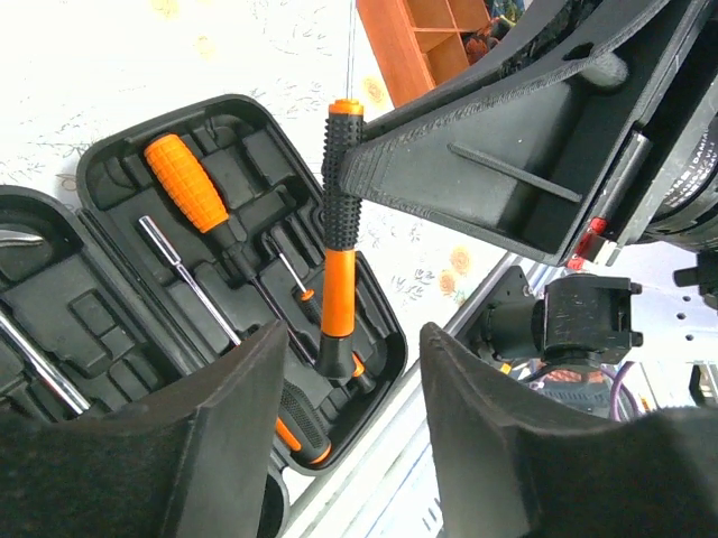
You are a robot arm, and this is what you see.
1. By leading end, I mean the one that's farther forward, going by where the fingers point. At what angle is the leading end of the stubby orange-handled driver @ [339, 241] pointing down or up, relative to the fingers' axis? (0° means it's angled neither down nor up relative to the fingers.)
up by 60°
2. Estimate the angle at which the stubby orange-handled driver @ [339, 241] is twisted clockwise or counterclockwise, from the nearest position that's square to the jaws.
clockwise by 1°
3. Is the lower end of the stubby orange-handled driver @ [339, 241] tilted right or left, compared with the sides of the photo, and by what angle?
0°
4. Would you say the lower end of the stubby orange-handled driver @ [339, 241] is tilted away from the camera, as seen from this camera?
yes
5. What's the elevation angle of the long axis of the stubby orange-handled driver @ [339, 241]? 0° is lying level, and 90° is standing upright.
24°
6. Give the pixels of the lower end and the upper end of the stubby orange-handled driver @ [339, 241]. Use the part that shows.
[339, 378] and [338, 98]
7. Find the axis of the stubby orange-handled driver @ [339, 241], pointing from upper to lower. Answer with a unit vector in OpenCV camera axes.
[-0.01, 0.94, 0.34]
